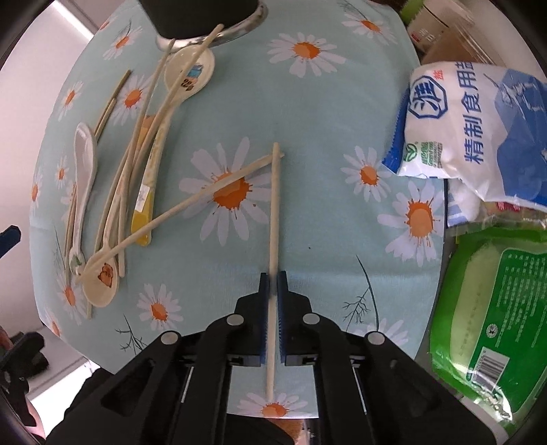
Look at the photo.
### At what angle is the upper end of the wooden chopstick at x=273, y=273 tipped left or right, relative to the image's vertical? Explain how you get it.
Ends: upper x=276, y=142; lower x=269, y=401
Result: Right by 2°

